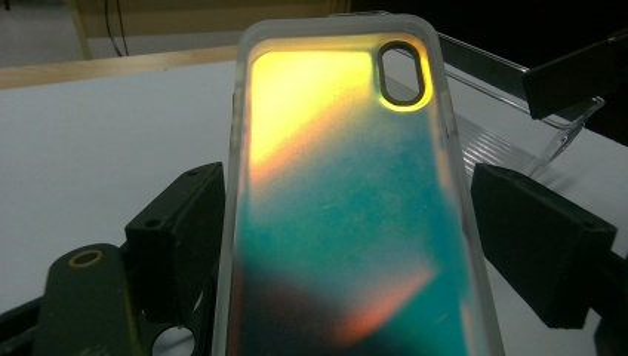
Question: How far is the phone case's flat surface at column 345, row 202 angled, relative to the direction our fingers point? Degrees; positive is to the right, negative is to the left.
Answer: -1

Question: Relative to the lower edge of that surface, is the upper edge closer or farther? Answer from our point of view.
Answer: Farther.

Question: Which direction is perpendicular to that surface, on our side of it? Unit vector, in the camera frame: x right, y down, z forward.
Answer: x=-0.02, y=-0.34, z=-0.94

